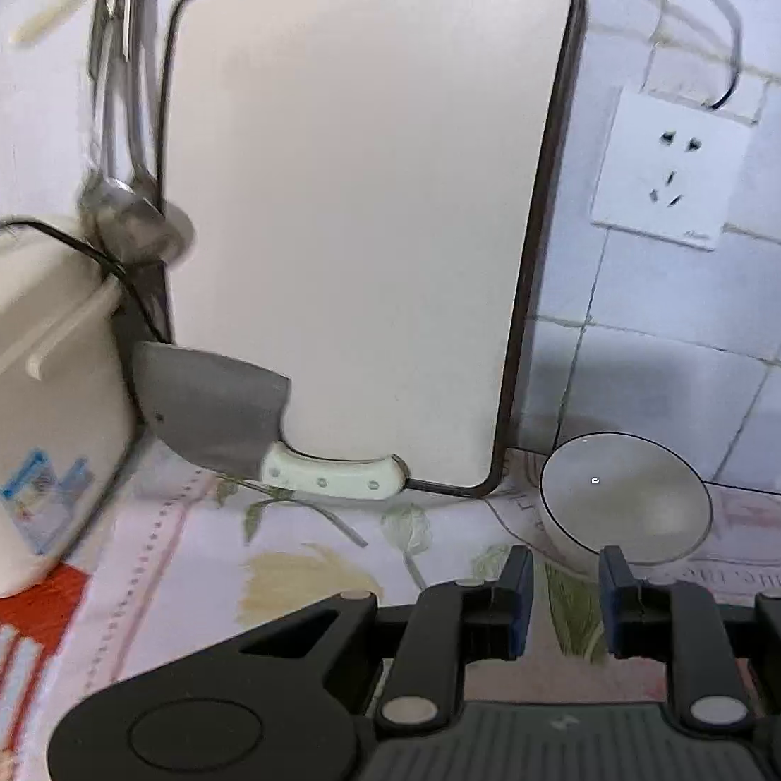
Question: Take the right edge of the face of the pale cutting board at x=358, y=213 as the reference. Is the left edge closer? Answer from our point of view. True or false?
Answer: false

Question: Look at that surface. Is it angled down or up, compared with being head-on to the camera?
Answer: down

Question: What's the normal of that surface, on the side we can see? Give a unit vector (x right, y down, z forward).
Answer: (-0.28, 0.47, -0.84)

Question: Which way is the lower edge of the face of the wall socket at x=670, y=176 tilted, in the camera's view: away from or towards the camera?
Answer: away

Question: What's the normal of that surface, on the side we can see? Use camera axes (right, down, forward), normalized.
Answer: (-0.26, 0.58, -0.77)

